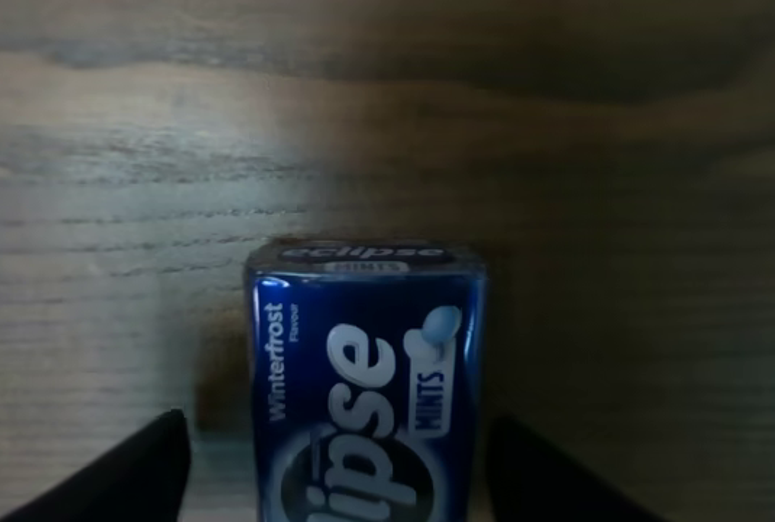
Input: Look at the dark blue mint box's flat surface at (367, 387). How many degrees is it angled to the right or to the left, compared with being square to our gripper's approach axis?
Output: 1 degree left
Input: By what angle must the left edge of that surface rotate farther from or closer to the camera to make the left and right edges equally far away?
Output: turn it 2 degrees farther from the camera
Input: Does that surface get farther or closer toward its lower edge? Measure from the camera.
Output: farther
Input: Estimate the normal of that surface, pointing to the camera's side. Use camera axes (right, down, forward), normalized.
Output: [0.07, 0.21, -0.98]
